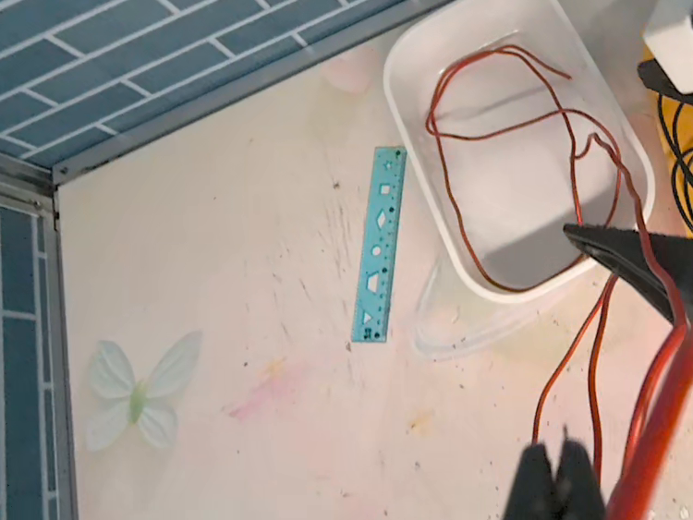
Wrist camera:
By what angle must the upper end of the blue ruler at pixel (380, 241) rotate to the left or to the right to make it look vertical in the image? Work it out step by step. Ends: upper (391, 146); lower (368, 342)
Result: turn it to the left by 6 degrees
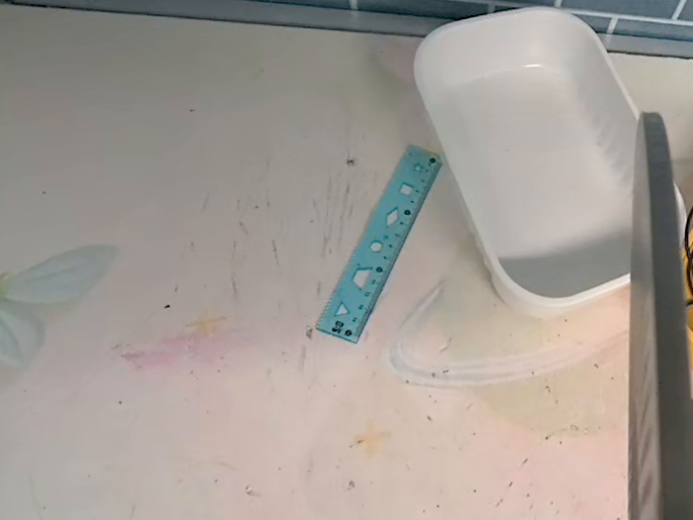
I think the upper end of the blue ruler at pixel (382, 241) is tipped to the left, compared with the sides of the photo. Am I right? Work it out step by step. Ends: upper (427, 150); lower (335, 337)
Result: no
